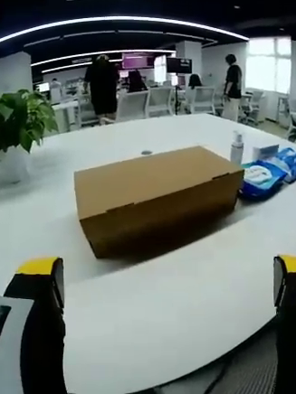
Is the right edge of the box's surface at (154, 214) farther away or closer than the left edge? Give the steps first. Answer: Normal (right, down, forward): (0.37, 0.54, -0.76)
Result: farther away
